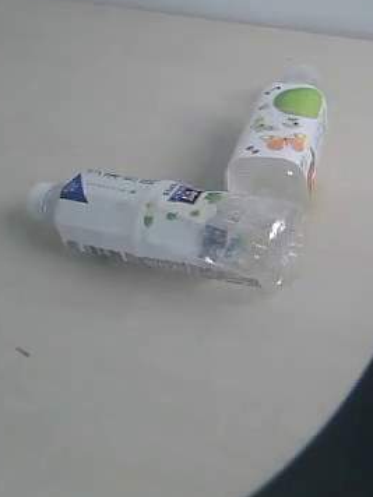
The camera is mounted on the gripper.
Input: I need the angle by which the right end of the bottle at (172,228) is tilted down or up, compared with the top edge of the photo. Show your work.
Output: Ends: right (299,252); left (27,202)
Result: 10° down
